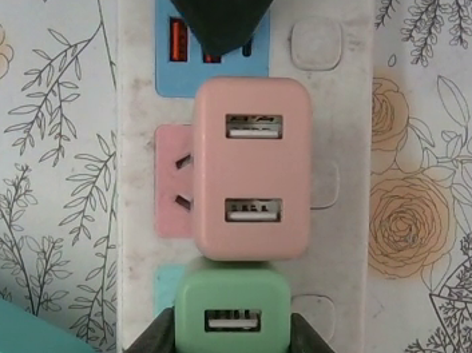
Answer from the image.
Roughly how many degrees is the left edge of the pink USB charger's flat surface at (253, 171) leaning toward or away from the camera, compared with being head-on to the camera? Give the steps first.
Normal (right, down, forward): (0.07, -0.09, -0.99)
Result: toward by 6°

